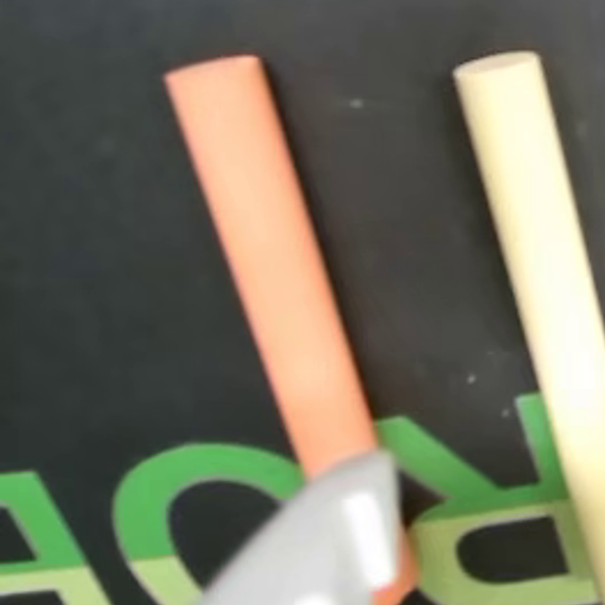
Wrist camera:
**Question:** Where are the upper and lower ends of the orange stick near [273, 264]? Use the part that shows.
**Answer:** [210, 62] and [336, 467]

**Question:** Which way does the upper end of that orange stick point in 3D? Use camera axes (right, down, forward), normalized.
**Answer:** x=-0.28, y=-0.87, z=-0.40

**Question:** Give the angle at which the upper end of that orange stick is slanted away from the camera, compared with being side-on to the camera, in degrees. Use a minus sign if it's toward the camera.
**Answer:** -22

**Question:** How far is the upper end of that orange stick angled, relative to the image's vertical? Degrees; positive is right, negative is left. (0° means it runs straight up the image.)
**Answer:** -17

